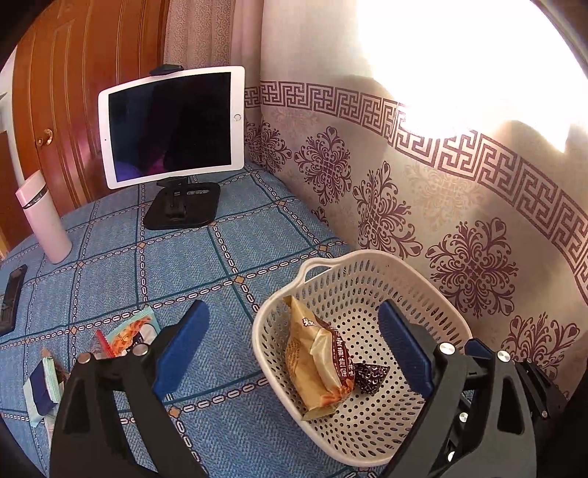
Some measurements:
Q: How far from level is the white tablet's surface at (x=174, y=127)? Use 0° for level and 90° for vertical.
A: 80°
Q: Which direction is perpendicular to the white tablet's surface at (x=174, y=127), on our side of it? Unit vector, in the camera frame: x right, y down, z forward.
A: x=0.30, y=0.51, z=-0.81
